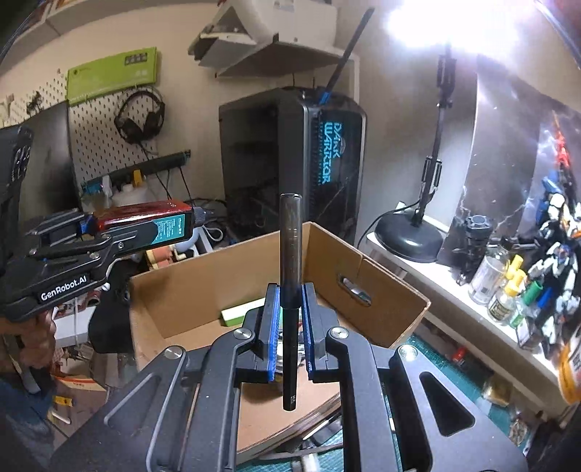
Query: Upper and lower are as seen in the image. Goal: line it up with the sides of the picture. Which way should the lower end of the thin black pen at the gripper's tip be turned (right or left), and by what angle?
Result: 0 degrees.
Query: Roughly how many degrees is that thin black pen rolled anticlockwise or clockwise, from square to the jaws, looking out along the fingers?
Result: 0 degrees.
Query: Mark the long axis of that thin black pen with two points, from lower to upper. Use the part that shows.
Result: (290, 410) and (290, 193)
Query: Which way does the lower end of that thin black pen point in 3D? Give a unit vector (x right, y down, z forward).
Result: x=0.00, y=1.00, z=0.04
